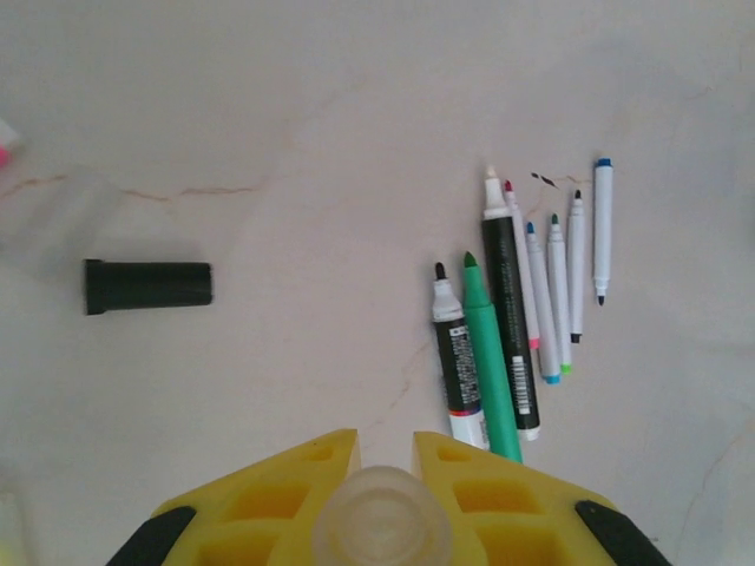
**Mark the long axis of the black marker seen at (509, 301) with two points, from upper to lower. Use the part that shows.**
(488, 168) and (530, 439)

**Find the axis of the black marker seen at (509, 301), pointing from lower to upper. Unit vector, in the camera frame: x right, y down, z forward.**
[-0.16, -0.99, 0.00]

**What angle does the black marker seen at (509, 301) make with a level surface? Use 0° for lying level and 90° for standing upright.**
3 degrees

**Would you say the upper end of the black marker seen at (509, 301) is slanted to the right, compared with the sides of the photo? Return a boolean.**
false

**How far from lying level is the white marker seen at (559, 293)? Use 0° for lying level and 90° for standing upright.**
2 degrees

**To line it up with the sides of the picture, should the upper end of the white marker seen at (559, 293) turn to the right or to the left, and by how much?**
turn it 5 degrees to the right

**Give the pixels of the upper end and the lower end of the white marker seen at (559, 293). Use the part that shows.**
(552, 214) and (566, 374)

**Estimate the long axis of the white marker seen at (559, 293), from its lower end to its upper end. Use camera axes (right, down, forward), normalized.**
[-0.08, -1.00, 0.01]

